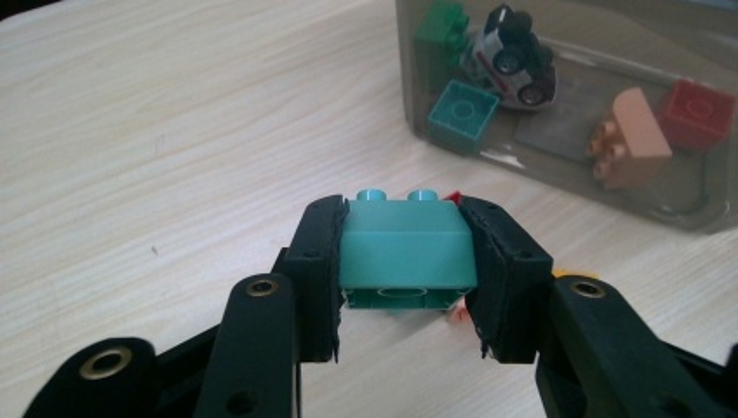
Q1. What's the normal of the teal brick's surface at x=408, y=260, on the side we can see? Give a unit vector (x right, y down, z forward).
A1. [0.03, -0.40, -0.92]

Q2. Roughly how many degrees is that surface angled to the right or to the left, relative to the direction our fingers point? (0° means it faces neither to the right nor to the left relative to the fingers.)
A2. Right by 2 degrees.

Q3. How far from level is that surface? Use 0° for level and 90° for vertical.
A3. 7 degrees.

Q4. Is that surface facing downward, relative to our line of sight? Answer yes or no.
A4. No.

